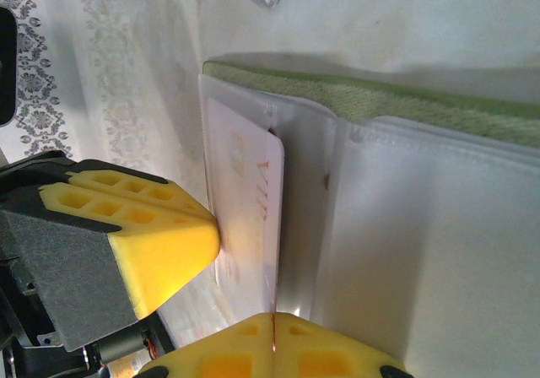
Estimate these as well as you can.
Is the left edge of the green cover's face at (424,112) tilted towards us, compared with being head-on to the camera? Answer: No
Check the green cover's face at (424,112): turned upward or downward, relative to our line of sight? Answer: Downward
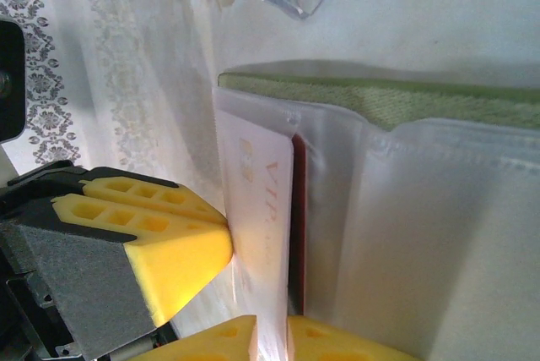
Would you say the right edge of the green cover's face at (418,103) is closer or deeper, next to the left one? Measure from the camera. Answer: Closer
